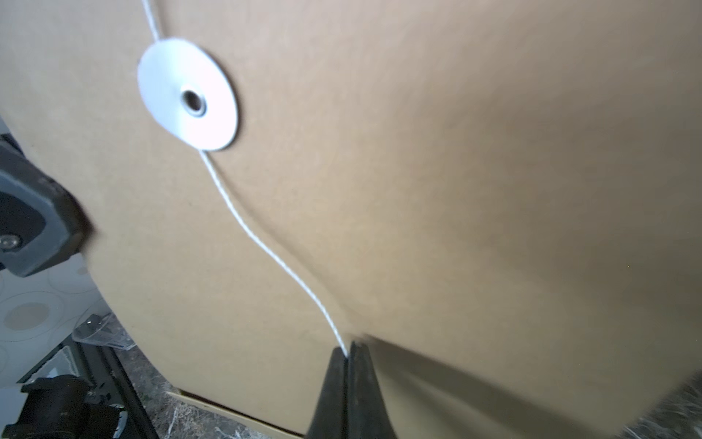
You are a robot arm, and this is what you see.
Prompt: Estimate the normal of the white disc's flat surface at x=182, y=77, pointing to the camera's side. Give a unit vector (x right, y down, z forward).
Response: x=-0.20, y=0.55, z=-0.81

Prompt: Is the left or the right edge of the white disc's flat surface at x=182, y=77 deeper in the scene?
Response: The left edge.

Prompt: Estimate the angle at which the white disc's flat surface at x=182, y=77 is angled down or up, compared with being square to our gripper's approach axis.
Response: 7 degrees down.

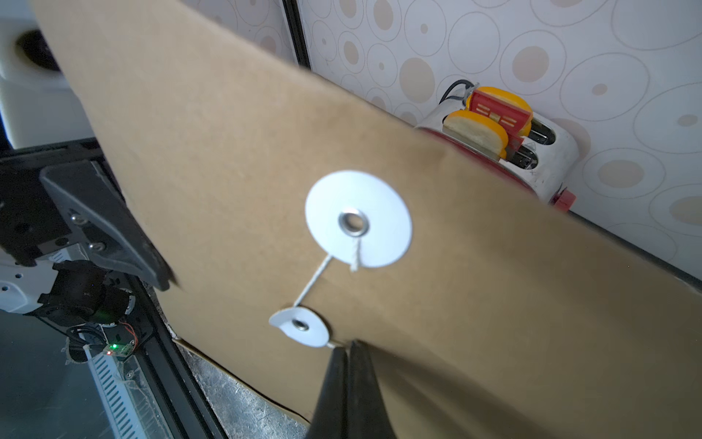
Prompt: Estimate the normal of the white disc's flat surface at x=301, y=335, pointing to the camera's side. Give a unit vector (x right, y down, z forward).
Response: x=-0.31, y=0.53, z=-0.79

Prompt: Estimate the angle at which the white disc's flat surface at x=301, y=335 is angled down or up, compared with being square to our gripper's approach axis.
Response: 7 degrees down.

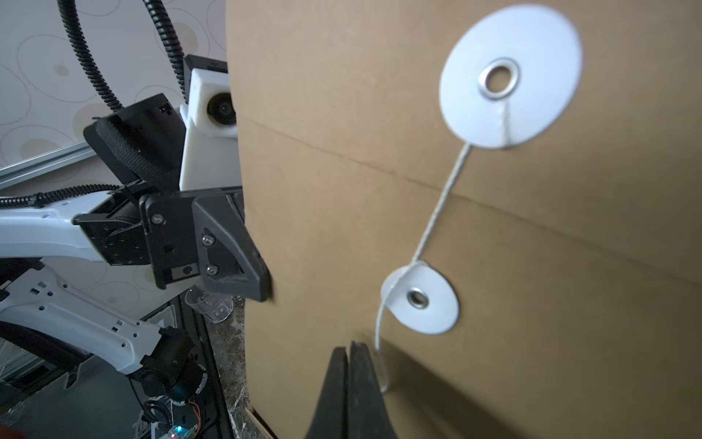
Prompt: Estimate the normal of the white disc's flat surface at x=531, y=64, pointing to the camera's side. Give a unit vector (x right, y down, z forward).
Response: x=-0.57, y=0.28, z=-0.77

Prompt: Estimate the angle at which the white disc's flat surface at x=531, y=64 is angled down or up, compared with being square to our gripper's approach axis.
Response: 7 degrees up.

